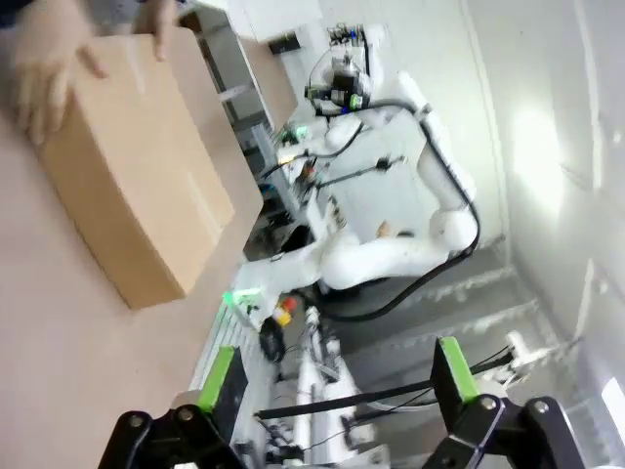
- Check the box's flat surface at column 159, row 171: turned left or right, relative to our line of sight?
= right
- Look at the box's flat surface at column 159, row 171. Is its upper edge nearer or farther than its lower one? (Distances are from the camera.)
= farther
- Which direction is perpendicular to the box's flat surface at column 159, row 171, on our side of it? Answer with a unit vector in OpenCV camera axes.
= (0.95, -0.24, -0.22)
